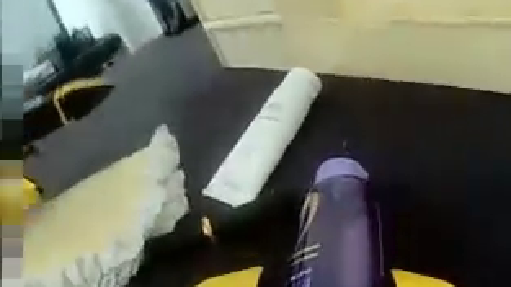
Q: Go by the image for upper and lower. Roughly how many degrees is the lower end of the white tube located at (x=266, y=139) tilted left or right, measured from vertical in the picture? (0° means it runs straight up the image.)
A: 34° left
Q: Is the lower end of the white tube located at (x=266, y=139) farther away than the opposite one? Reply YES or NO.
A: NO
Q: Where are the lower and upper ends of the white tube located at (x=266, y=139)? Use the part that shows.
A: (x=220, y=206) and (x=312, y=72)
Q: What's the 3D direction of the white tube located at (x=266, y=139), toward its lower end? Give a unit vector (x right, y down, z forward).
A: [-0.55, 0.78, -0.29]
